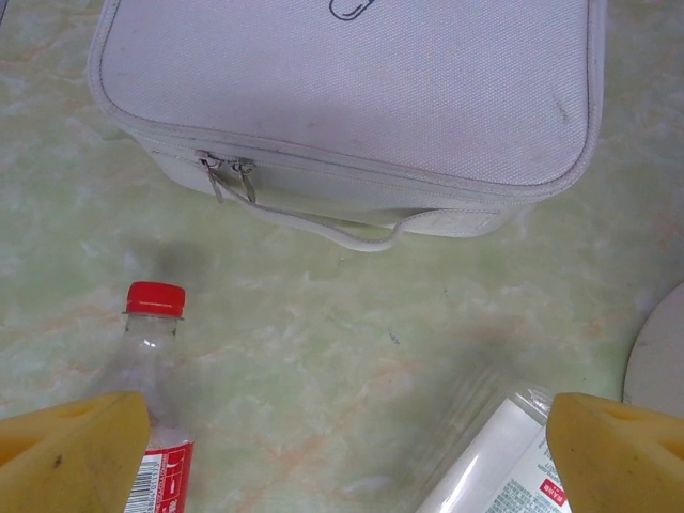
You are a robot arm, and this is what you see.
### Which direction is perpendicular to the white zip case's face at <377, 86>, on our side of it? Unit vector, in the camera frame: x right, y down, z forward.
x=0.04, y=-0.22, z=-0.98

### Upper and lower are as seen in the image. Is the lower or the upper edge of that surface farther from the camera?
upper

